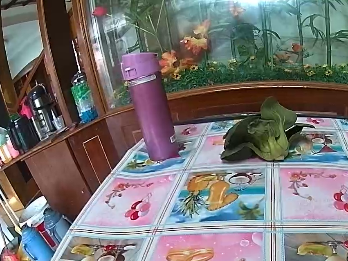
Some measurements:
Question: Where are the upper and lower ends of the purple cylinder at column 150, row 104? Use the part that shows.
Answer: column 135, row 50 and column 167, row 160

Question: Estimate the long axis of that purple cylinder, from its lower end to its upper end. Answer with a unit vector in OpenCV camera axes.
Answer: (-0.27, -0.91, -0.30)

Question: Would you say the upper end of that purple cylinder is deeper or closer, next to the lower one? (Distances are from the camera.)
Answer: Closer

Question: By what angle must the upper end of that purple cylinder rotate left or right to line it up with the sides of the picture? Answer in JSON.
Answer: {"turn": "right", "degrees": 16}

